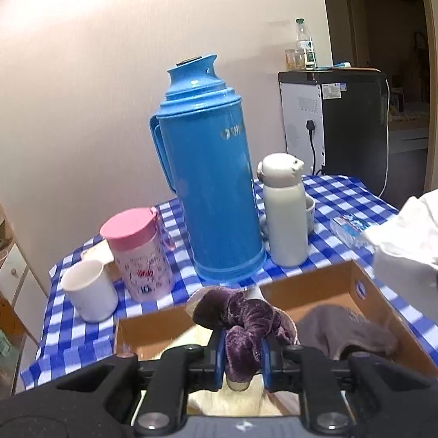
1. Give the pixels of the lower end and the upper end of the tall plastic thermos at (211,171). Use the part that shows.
(239,284) and (185,59)
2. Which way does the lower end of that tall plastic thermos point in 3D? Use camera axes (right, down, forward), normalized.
[0.22, 0.88, 0.43]
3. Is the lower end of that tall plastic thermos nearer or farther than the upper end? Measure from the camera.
Farther
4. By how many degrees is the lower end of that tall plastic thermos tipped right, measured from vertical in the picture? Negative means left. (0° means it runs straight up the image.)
13
